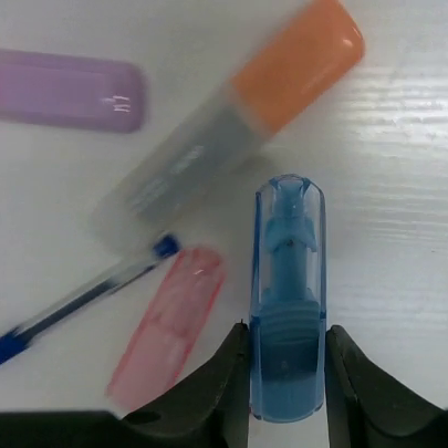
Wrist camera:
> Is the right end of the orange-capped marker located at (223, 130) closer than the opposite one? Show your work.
Ends: right (351, 18); left (102, 237)
Axis, left to right (right, down, forward): [0.71, -0.55, -0.44]
Result: yes
